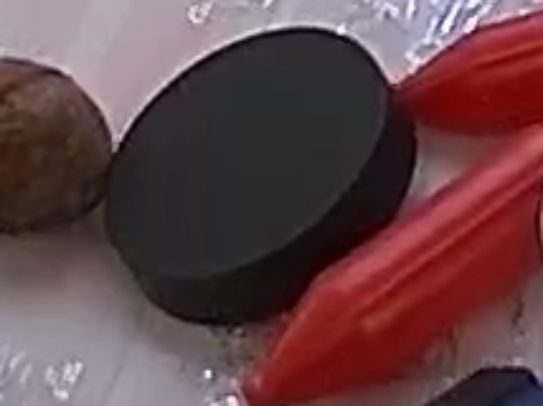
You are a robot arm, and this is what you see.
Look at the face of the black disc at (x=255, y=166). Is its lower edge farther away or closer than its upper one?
Closer
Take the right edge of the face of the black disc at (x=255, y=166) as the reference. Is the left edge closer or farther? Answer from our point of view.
Farther
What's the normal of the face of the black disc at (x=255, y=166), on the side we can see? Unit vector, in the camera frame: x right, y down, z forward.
[-0.42, -0.65, -0.63]
